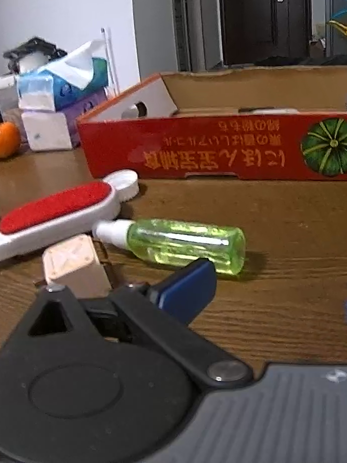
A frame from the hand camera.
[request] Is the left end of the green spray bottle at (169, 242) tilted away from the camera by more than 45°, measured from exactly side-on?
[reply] no
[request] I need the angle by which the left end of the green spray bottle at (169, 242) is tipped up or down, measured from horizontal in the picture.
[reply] 7° up
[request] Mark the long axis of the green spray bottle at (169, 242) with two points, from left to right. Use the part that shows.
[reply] (93, 232) and (246, 250)
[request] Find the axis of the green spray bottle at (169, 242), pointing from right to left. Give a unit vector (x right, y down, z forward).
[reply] x=-0.86, y=-0.07, z=0.51
